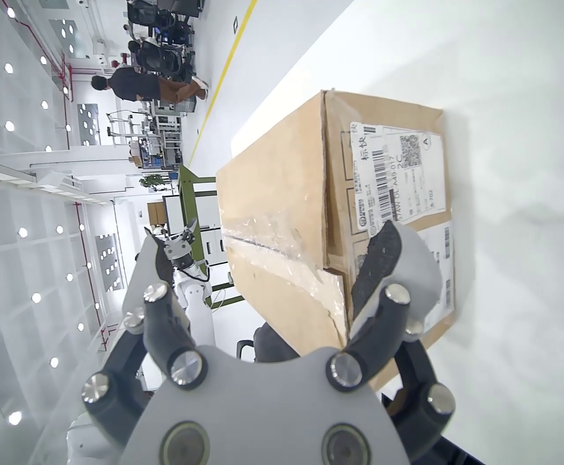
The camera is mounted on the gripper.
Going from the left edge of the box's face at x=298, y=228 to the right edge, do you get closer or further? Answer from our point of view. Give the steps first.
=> Normal (right, down, forward): (-0.86, 0.20, -0.47)
Result: Closer
